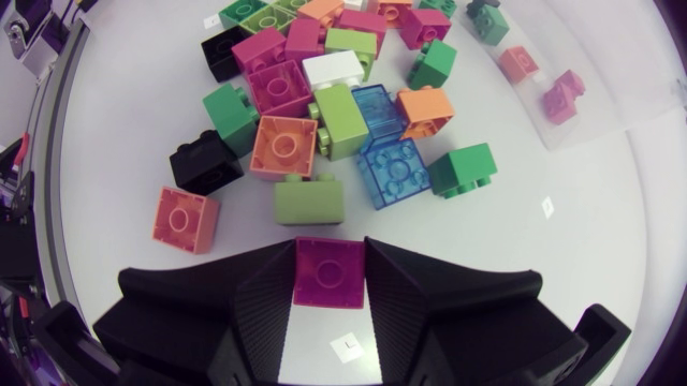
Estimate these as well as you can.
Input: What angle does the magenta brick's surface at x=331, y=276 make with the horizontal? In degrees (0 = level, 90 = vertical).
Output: 9°
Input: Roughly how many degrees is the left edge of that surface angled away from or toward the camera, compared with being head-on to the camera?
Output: 3° away
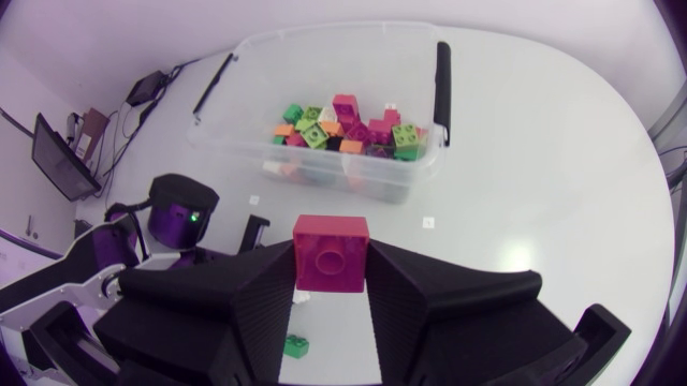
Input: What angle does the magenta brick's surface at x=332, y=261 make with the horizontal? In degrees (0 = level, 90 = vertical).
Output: 34°
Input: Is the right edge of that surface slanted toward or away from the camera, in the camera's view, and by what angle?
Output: 3° toward
